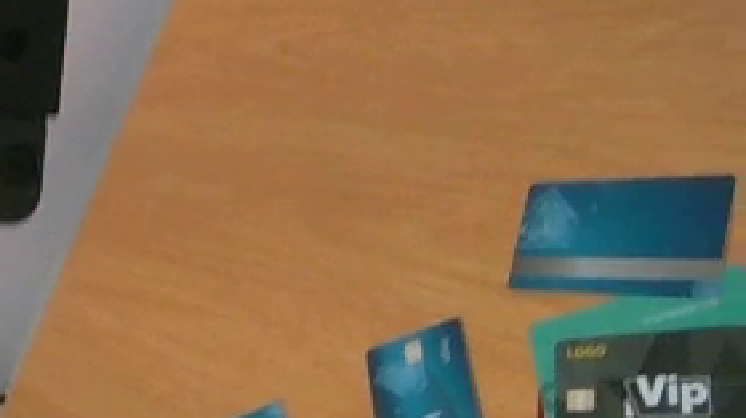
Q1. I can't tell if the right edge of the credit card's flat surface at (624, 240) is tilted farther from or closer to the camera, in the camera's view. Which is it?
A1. closer

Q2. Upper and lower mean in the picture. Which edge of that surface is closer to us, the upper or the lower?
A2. lower

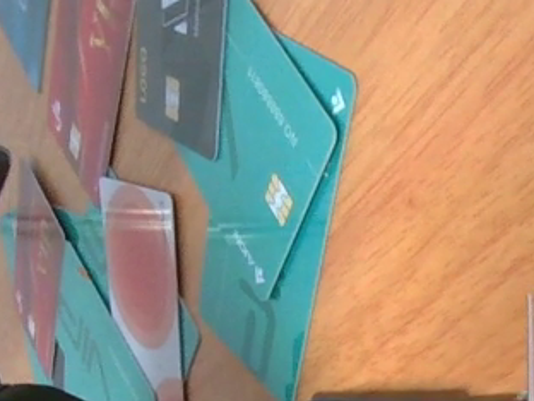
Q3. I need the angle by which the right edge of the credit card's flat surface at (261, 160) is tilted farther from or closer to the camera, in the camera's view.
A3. 61° closer

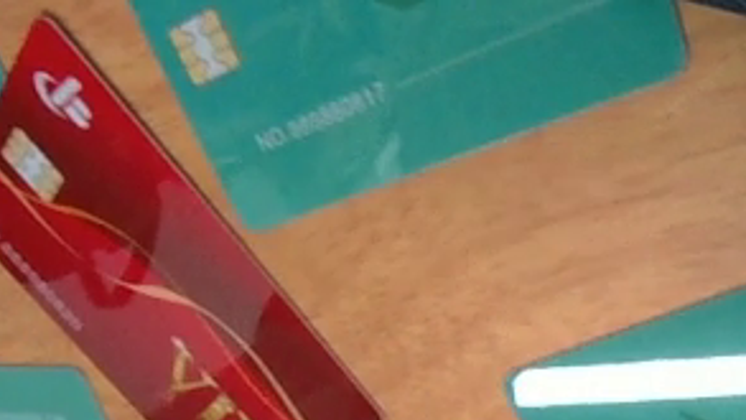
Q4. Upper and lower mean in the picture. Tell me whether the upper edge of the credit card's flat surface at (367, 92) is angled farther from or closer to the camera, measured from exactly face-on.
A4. closer

